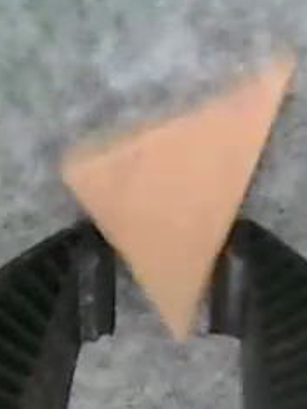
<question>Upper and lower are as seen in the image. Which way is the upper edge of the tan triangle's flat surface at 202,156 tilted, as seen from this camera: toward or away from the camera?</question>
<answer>Toward</answer>
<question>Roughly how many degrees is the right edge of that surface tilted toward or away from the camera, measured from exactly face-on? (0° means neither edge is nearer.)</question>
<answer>7° away</answer>
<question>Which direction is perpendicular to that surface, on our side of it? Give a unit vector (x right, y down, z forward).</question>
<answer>(0.06, 0.20, -0.98)</answer>
